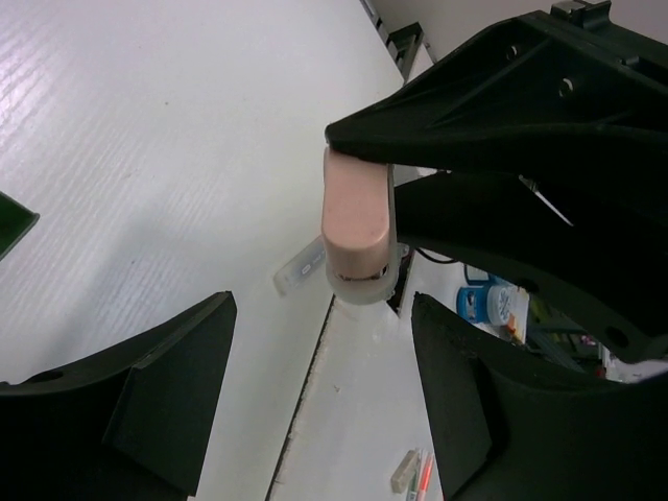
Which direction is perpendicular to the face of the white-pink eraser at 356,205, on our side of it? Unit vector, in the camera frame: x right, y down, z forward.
x=-0.08, y=-0.60, z=-0.79

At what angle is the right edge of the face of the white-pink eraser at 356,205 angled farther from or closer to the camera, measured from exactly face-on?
closer by 3 degrees

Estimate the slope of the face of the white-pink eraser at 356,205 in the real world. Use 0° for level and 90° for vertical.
61 degrees

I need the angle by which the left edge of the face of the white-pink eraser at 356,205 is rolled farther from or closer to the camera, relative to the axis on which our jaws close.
farther by 4 degrees

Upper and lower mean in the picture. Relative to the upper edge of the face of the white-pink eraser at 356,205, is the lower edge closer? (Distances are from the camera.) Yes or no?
yes

